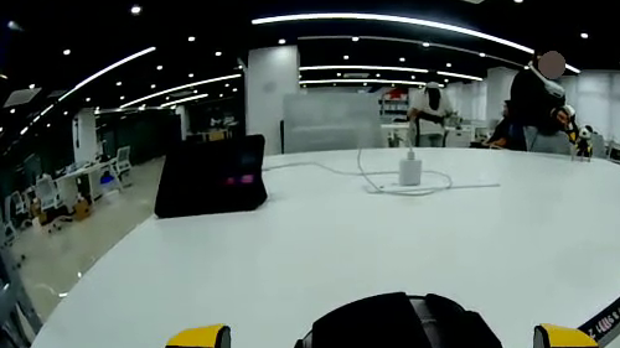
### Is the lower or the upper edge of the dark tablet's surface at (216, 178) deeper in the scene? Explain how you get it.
Normal (right, down, forward): [-0.04, -0.33, -0.94]
Result: Upper.

